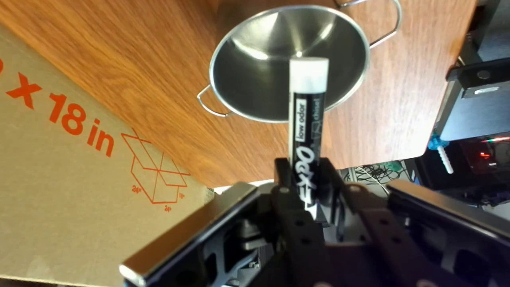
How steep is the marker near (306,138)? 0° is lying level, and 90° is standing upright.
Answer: 34°
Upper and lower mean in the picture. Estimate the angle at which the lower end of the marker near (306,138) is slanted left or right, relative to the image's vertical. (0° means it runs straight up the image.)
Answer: 0°
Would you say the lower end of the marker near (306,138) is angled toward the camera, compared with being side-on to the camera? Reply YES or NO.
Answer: NO
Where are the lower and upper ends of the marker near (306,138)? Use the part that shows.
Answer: (306,217) and (306,57)
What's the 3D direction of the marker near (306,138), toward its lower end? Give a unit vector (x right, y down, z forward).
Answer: x=0.07, y=0.91, z=0.41
